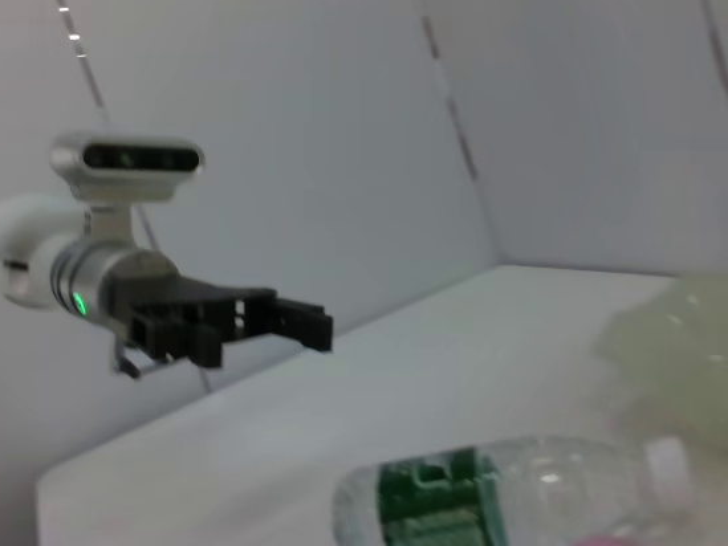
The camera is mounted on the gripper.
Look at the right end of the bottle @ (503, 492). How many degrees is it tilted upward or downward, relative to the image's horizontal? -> up by 4°
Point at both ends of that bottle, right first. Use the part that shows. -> (690, 479) and (331, 504)
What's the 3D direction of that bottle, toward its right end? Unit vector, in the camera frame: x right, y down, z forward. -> [0.97, -0.14, -0.18]
